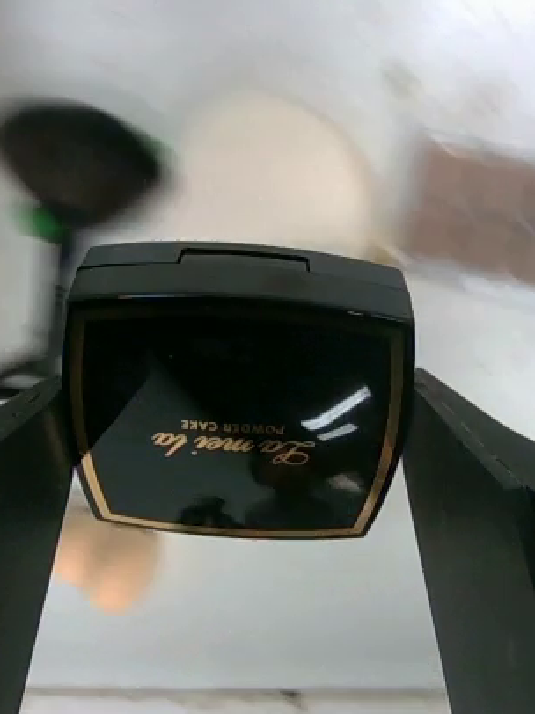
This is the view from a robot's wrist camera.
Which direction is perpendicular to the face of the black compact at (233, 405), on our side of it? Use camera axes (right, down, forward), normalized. [-0.06, 0.47, -0.88]
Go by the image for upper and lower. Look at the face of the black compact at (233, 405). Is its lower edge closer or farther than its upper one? Farther
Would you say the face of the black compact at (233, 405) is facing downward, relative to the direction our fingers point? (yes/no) No
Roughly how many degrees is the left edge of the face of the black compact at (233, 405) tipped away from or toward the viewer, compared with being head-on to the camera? Away by 7 degrees
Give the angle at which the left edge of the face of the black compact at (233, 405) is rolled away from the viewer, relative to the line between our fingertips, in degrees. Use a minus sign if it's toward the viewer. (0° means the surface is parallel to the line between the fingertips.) 4
